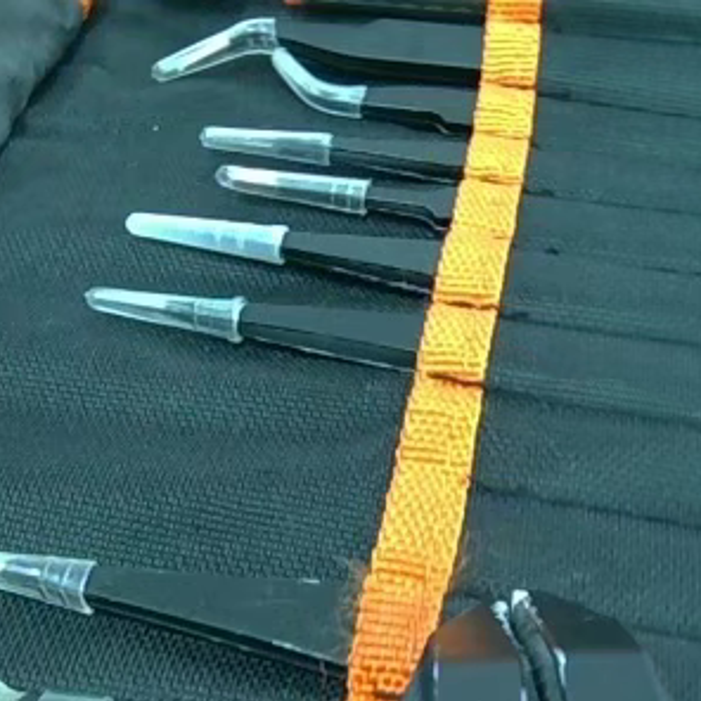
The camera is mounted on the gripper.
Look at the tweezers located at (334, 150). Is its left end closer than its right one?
no
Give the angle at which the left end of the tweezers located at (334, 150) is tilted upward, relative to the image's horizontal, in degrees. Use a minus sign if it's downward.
6
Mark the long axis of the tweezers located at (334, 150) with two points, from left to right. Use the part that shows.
(200, 136) and (465, 164)
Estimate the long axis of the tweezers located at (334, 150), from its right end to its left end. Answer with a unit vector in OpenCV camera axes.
x=-0.97, y=-0.12, z=0.22
